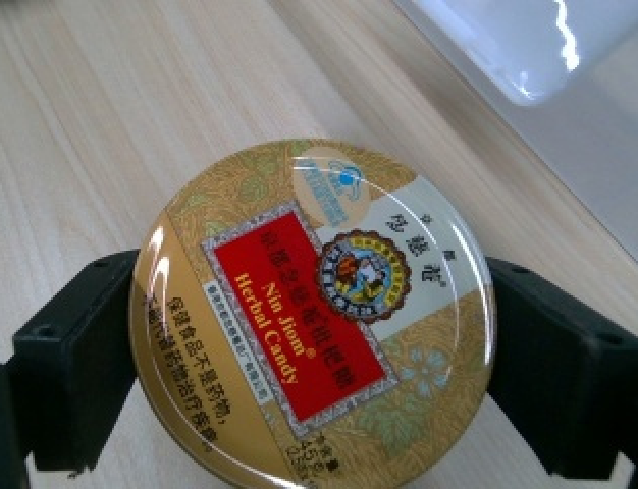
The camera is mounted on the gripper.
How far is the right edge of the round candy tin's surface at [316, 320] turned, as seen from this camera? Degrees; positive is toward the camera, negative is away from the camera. -6
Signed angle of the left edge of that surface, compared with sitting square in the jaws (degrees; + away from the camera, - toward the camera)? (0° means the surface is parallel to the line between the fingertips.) 2
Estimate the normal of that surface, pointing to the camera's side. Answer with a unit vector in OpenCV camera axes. x=0.10, y=-0.27, z=-0.96
